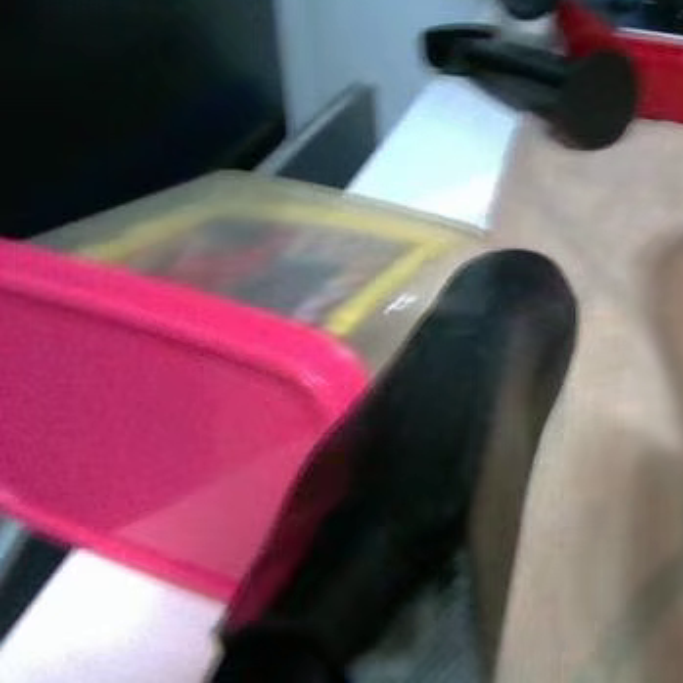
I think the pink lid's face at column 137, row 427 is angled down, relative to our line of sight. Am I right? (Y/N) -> Y
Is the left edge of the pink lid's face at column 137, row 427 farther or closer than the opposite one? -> Farther.
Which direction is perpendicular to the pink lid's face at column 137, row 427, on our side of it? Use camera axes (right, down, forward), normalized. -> x=-0.57, y=0.46, z=-0.68
